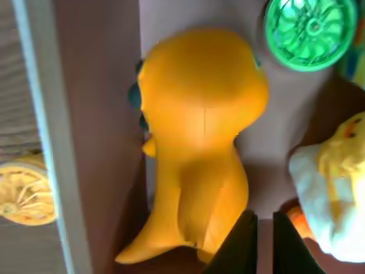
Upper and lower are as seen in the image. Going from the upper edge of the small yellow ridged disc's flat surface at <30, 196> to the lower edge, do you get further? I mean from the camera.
Yes.

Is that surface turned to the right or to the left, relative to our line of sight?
To the left.

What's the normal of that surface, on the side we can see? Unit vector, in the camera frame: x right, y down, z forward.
x=-0.22, y=0.37, z=-0.90

